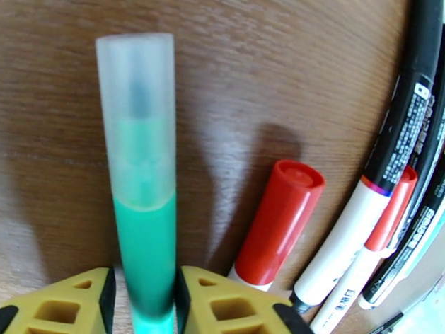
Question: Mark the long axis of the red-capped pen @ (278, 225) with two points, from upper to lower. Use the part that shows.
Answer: (302, 162) and (248, 286)

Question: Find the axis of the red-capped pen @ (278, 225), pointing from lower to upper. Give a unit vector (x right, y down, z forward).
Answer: (0.24, -0.90, -0.37)

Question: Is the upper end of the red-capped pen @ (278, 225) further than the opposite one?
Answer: Nope

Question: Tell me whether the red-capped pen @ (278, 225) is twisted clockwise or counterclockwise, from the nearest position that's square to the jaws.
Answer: Clockwise

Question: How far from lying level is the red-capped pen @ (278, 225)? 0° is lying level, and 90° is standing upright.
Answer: 3 deg

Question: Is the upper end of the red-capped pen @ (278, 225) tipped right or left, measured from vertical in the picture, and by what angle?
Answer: Right by 24 deg

